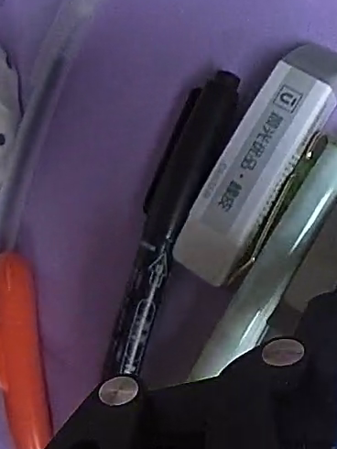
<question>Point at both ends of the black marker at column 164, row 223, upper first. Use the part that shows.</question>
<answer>column 224, row 70 and column 119, row 379</answer>
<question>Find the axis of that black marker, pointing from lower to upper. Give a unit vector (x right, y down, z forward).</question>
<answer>[0.36, -0.93, -0.03]</answer>
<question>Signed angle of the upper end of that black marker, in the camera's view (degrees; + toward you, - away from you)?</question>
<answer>2</answer>
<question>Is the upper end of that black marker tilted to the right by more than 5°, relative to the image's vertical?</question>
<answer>yes</answer>
